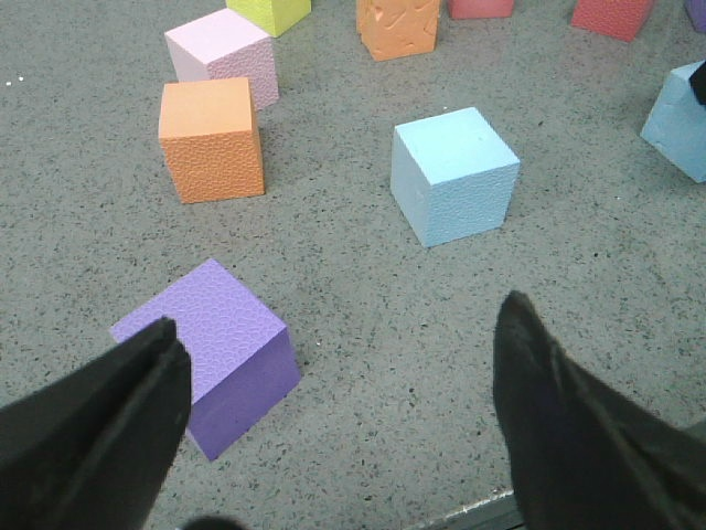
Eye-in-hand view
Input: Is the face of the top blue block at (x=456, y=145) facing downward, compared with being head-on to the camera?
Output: nope
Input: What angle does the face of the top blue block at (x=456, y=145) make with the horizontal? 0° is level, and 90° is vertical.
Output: 0°
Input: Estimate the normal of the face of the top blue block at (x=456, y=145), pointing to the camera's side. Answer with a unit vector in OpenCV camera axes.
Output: (-0.02, -0.61, -0.79)
